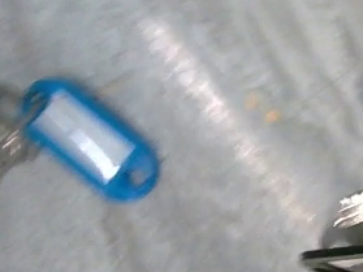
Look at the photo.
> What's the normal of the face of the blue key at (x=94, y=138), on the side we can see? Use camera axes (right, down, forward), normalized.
x=-0.48, y=0.12, z=-0.87
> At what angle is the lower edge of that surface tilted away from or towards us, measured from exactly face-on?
away from us by 9 deg
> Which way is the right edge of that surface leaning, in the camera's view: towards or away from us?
towards us
